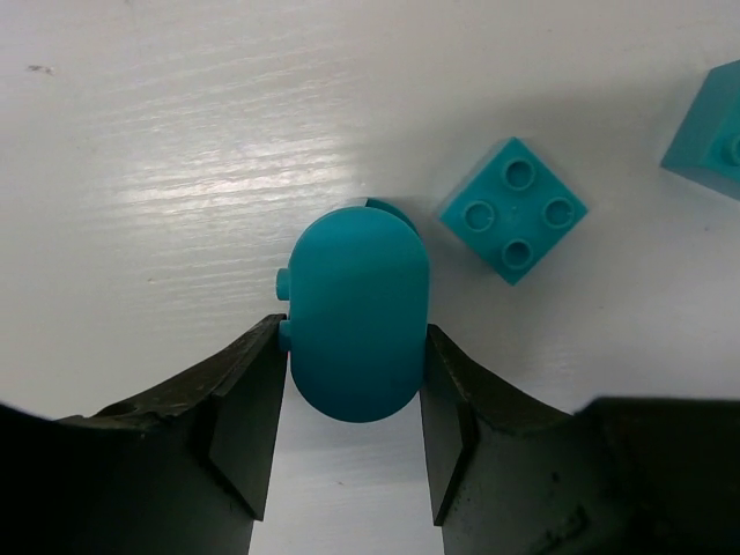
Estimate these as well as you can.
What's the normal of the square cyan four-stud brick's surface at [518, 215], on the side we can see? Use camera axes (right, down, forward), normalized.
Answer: [-0.02, 0.20, -0.98]
